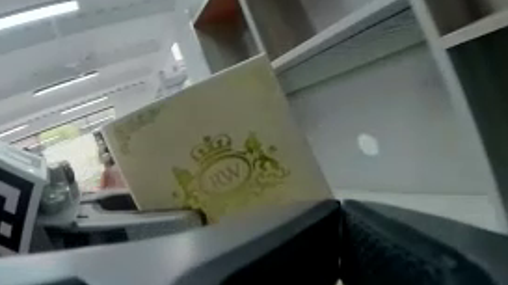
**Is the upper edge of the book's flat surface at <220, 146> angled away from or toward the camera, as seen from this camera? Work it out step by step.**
Normal (right, down, forward): [-0.03, 0.24, -0.97]
Result: toward the camera

